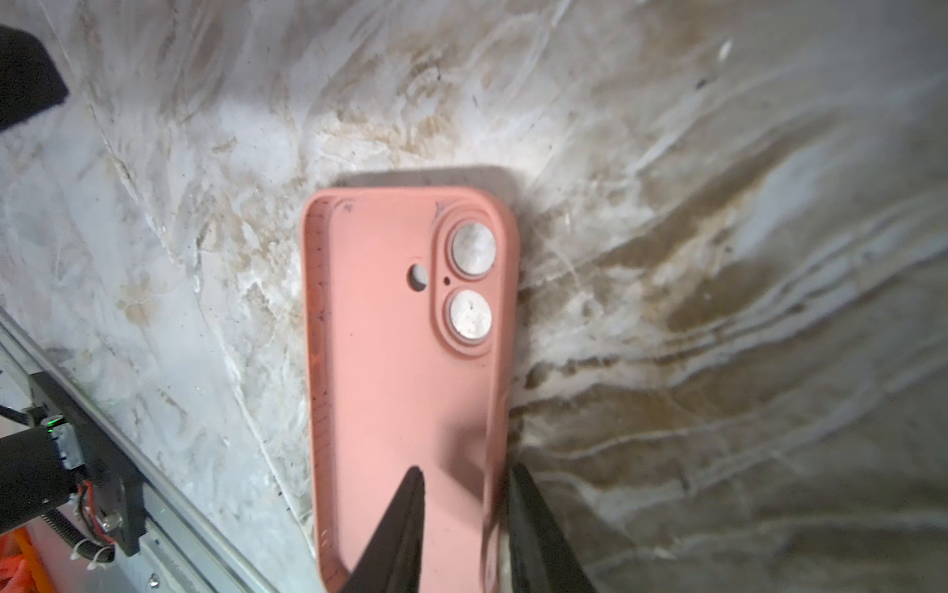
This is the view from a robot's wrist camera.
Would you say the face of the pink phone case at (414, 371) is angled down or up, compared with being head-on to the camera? down
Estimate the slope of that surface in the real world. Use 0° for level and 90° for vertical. 1°
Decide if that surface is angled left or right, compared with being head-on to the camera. left
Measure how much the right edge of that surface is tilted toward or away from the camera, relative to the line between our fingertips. 28° toward the camera
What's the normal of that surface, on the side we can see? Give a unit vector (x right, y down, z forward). (-0.45, 0.16, -0.88)
